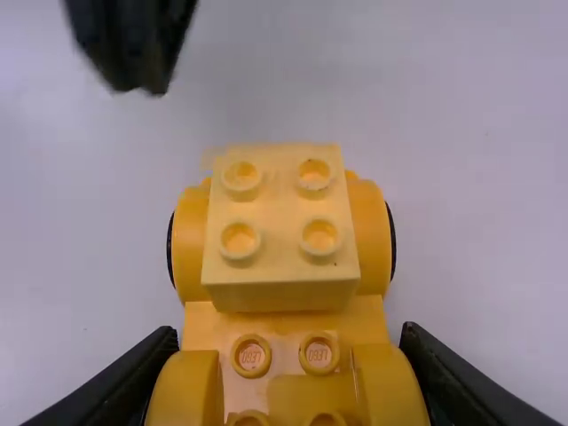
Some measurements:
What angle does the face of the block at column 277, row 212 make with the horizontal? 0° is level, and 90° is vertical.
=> 3°
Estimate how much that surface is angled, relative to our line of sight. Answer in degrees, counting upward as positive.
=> 27
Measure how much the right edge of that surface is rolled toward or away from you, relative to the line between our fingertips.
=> 1° toward me
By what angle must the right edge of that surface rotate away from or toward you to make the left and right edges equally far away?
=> turn it 3° away from me
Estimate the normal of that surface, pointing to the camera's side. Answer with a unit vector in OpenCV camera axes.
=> x=-0.03, y=-0.45, z=-0.89
